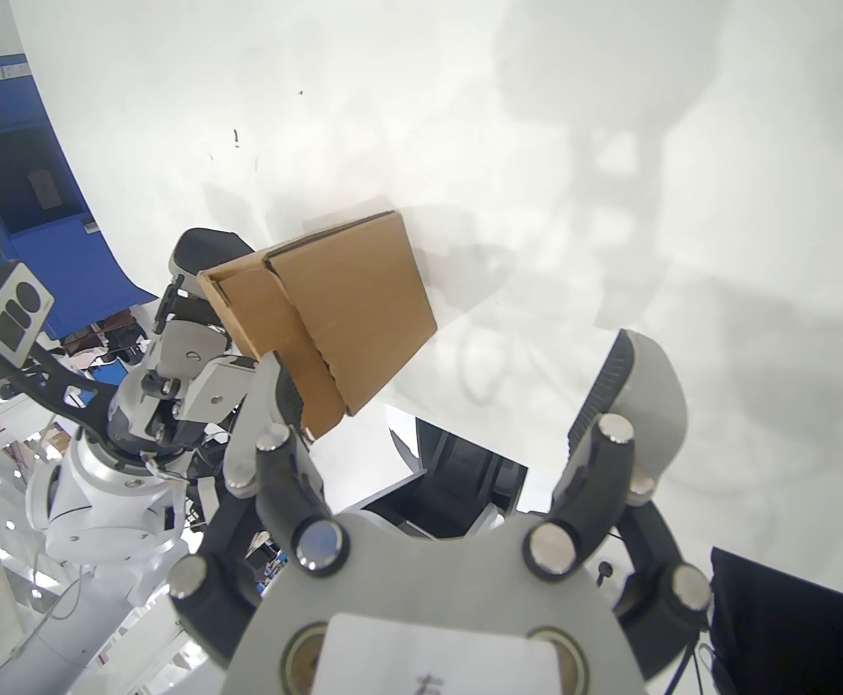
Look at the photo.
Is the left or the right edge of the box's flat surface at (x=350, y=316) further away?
Right.

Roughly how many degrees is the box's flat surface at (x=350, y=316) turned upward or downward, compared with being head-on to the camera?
Down by 4°.

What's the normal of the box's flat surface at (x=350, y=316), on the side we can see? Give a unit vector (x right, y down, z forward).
(0.80, 0.11, -0.59)

